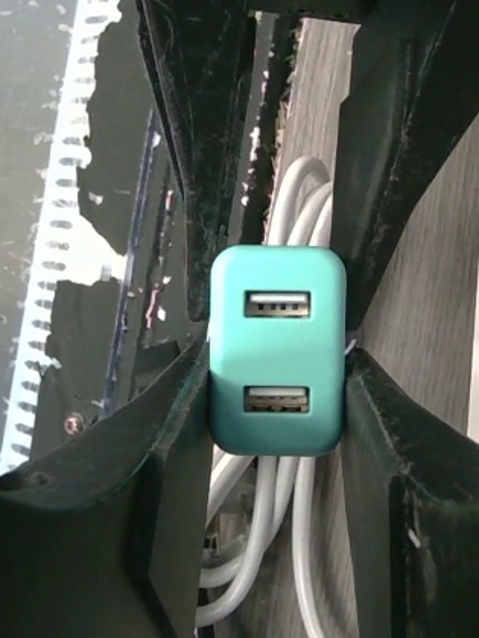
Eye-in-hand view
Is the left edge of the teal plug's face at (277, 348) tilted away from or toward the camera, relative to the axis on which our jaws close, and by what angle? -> 0 deg.
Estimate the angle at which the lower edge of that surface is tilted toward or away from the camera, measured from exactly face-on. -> 5 deg away.
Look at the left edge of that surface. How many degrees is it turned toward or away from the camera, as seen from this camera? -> 1 deg away.
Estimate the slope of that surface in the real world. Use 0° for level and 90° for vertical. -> 27 deg.
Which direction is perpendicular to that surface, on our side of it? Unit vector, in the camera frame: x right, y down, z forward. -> (-0.07, 0.04, -1.00)
